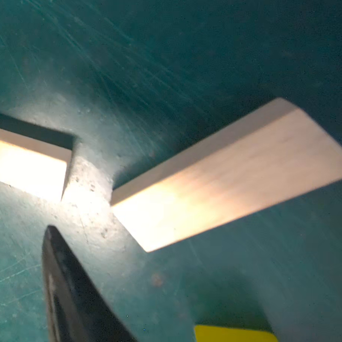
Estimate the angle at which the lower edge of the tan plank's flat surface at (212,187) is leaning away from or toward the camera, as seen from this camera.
28° away
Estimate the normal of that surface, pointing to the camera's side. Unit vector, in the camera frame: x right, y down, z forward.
(0.08, 0.43, -0.90)
